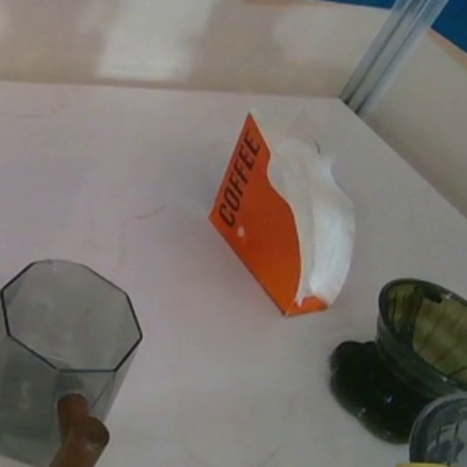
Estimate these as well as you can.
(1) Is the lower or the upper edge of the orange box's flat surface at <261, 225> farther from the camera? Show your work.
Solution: Normal (right, down, forward): [-0.80, 0.22, -0.56]
Result: the lower edge
